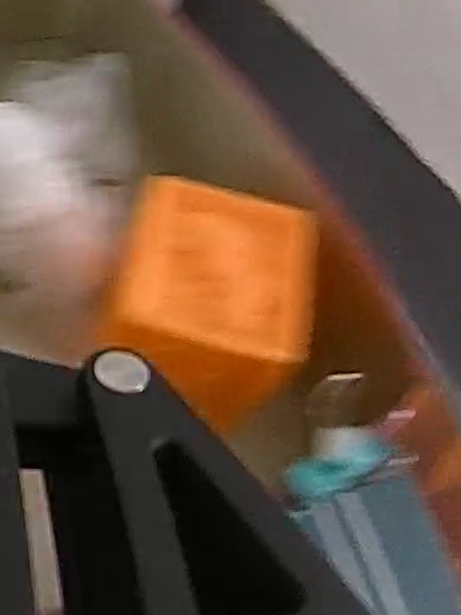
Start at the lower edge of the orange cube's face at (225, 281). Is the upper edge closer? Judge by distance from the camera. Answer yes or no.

no

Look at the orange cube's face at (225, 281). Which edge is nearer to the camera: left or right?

the left edge

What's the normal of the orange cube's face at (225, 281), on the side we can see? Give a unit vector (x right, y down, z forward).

x=0.36, y=-0.55, z=-0.76

